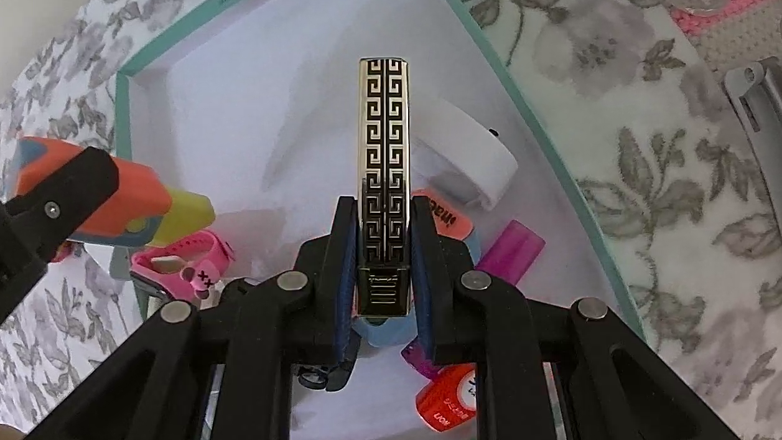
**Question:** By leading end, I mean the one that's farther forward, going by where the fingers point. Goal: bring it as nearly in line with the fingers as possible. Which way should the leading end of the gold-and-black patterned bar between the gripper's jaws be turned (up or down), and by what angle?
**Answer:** Turn it down by 60°.

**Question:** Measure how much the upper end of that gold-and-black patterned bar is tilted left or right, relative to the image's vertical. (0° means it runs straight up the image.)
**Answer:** Left by 1°.

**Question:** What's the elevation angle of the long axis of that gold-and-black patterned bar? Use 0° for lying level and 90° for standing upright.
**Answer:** 8°.

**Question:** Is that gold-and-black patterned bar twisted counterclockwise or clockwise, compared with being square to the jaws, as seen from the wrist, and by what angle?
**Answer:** Counterclockwise by 1°.

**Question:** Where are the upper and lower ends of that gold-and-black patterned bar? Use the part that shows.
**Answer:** [382, 58] and [385, 317]

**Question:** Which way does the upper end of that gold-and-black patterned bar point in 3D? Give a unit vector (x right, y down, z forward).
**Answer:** [-0.02, -1.00, -0.03]

